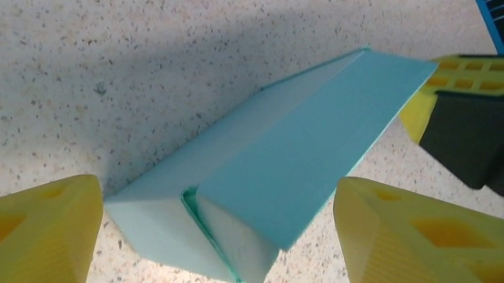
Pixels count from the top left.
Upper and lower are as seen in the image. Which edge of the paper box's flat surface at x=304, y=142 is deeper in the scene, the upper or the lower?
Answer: Upper
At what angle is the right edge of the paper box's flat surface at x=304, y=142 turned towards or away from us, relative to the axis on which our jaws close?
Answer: 6 deg towards
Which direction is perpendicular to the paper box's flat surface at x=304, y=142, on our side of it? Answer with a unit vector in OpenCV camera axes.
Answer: [-0.06, -0.80, -0.60]
